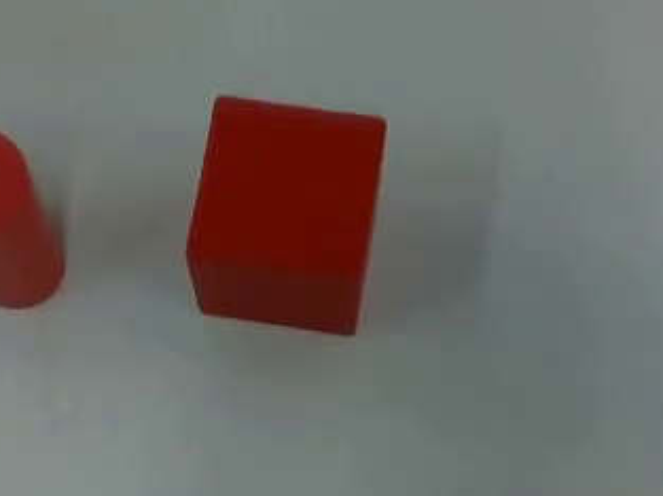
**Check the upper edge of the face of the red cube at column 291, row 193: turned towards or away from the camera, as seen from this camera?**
Away.

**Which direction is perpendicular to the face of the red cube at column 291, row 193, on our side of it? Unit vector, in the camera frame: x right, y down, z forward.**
x=0.00, y=-0.40, z=-0.92

